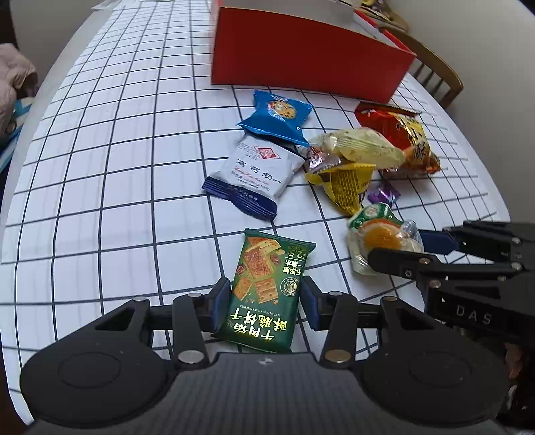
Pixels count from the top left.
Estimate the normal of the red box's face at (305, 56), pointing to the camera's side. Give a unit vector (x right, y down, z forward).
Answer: (0.16, 0.92, -0.37)
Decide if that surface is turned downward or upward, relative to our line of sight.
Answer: Down.
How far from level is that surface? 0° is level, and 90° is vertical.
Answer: 86 degrees.
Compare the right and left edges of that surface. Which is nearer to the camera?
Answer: Left.
